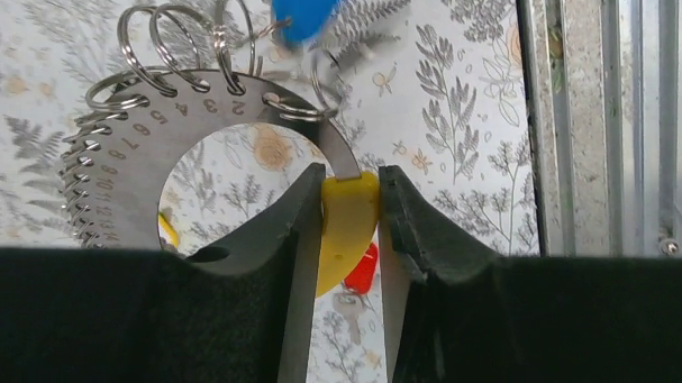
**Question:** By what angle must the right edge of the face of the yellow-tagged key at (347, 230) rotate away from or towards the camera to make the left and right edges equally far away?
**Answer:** turn it towards the camera by 10 degrees

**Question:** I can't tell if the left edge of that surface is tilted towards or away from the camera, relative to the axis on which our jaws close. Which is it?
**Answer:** towards the camera

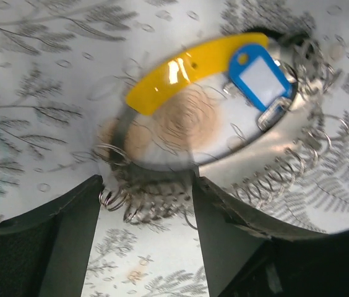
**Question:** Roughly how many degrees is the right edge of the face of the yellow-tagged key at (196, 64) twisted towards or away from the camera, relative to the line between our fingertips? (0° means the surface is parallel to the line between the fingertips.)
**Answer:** away from the camera by 6 degrees

